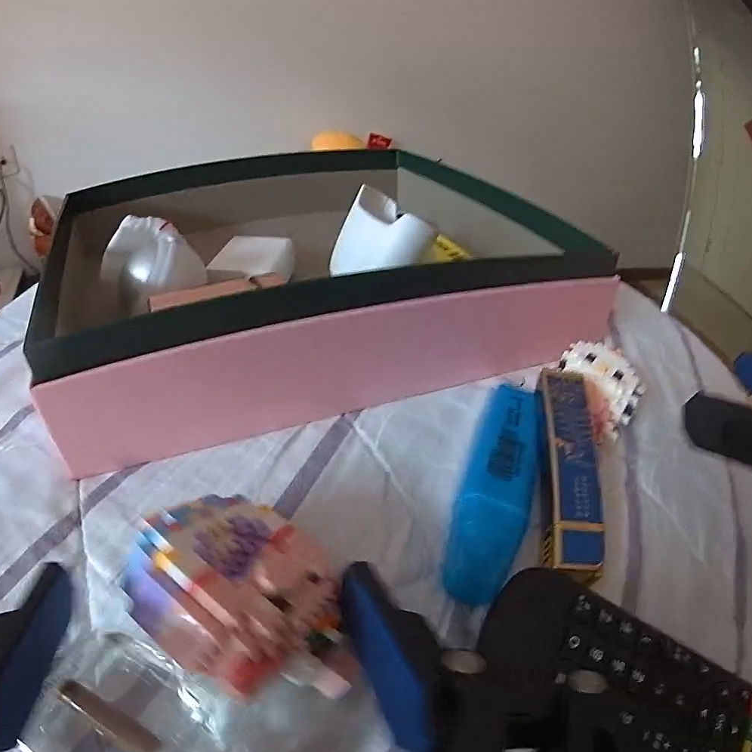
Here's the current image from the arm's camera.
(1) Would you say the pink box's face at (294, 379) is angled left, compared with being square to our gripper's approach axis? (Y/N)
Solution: N
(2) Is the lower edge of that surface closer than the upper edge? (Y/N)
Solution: N
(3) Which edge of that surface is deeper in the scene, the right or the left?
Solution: the right edge
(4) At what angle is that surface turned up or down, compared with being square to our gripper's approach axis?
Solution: 27° down
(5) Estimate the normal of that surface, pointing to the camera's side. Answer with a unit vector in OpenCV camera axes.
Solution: [0.46, 0.56, -0.69]
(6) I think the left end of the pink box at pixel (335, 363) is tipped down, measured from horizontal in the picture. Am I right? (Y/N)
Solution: Y
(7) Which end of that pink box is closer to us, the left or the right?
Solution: the left end
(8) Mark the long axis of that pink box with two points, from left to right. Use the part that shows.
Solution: (43, 440) and (623, 303)
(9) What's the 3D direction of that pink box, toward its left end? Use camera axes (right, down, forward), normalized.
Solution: [-0.89, 0.22, -0.41]
